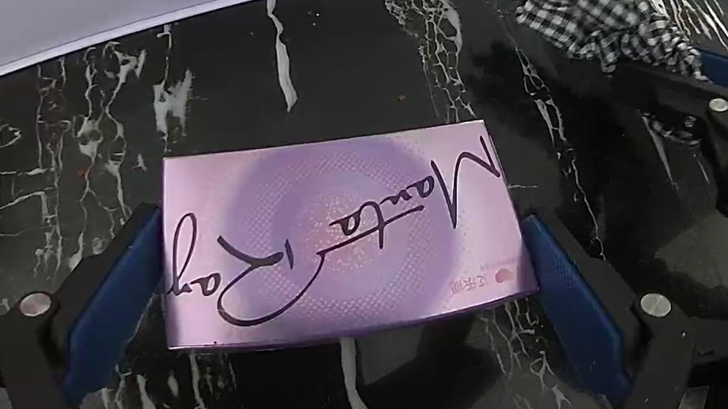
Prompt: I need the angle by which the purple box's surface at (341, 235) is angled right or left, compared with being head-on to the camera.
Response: 3° right.

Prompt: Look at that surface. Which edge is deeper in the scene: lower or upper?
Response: The upper edge.

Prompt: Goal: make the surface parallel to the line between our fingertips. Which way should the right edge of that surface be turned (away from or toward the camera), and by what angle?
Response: Turn it 2° toward the camera.

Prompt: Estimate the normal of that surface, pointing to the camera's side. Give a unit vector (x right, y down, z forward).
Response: [0.09, -0.32, -0.94]

